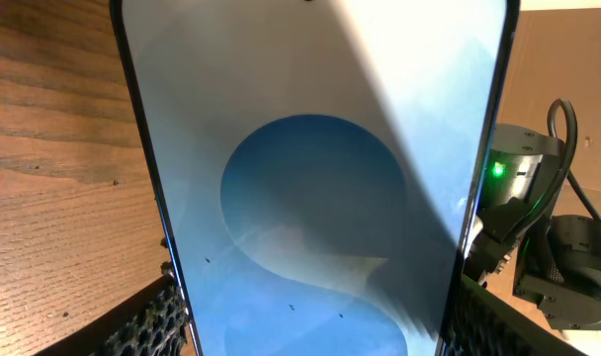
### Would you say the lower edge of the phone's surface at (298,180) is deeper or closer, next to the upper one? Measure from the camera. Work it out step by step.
Normal (right, down, forward): [-0.11, 0.38, -0.92]
Result: deeper

